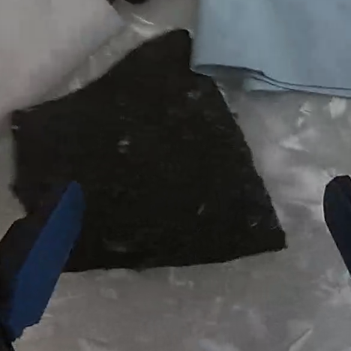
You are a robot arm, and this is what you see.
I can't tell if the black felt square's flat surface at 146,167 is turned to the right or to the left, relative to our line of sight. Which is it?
left

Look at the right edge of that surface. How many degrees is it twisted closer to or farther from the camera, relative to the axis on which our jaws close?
5 degrees closer

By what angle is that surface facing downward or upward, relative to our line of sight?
6 degrees up

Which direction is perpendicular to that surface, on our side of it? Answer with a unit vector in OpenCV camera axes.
x=-0.17, y=-0.07, z=-0.98

